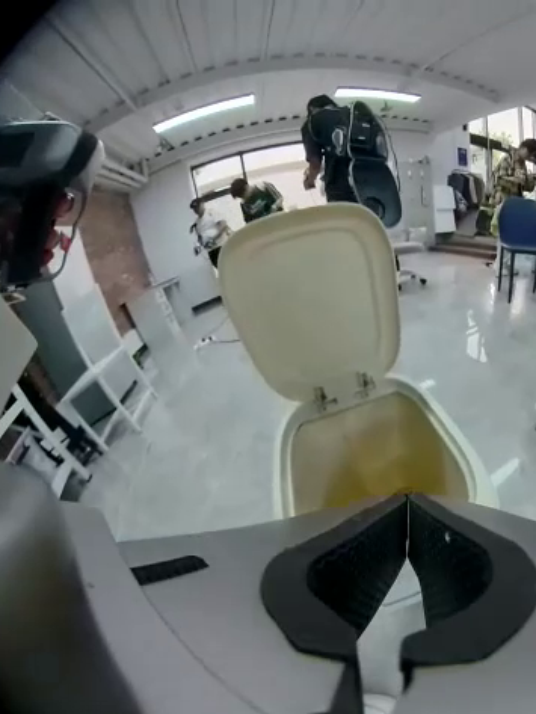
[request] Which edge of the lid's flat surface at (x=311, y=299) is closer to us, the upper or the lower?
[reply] the upper edge
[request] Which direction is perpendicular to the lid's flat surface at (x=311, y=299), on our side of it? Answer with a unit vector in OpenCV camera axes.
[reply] (-0.10, 0.50, -0.86)
